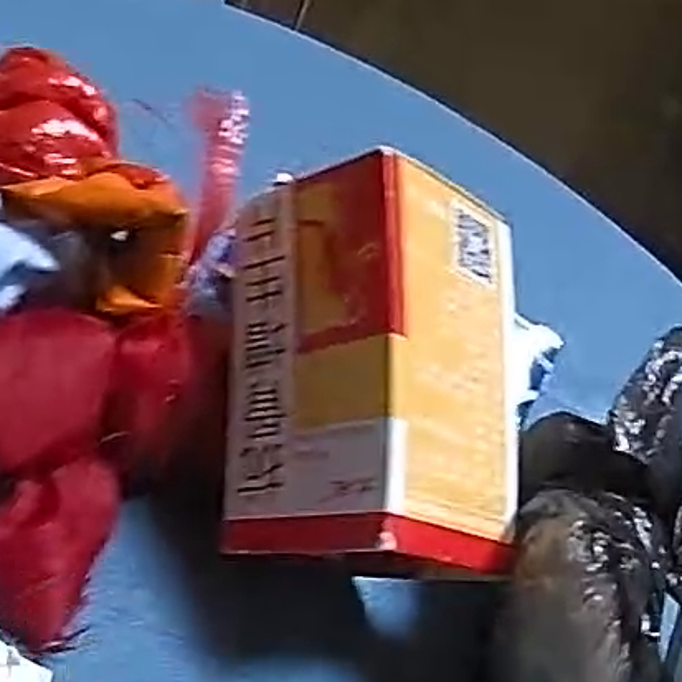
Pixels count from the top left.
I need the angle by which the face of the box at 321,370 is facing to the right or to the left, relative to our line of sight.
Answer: Left by 44 degrees
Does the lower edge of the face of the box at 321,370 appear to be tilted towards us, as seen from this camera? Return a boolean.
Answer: True
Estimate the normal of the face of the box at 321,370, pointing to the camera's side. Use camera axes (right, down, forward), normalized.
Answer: (-0.66, -0.30, -0.69)
